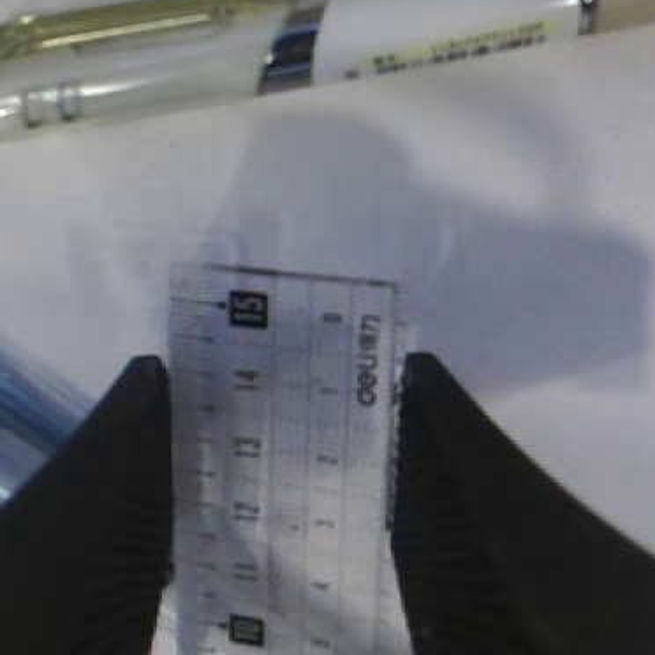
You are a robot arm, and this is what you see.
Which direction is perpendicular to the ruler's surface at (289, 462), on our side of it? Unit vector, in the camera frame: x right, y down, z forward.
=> [-0.11, 0.50, -0.86]
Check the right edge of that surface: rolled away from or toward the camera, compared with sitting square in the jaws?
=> Toward
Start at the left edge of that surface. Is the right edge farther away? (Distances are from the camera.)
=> No
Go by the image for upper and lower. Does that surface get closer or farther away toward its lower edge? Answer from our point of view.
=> Farther away
